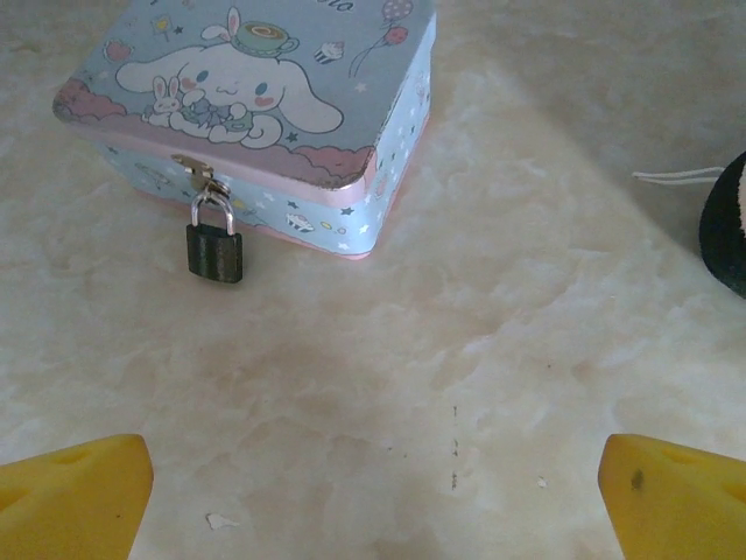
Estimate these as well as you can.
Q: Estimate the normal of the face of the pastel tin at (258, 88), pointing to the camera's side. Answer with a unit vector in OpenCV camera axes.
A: x=-0.10, y=-0.39, z=-0.91
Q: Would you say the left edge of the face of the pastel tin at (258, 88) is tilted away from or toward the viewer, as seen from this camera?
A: Away from the viewer
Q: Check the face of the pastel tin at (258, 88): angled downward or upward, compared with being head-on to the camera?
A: Upward
